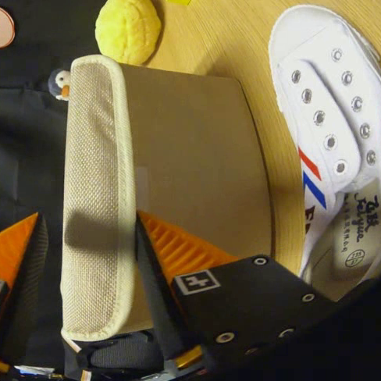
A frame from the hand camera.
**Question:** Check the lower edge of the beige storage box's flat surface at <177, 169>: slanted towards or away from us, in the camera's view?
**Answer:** Towards us.

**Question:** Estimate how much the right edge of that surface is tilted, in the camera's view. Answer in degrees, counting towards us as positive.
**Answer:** -33

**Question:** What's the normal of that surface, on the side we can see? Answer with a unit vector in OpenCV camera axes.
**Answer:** x=0.57, y=-0.15, z=-0.81

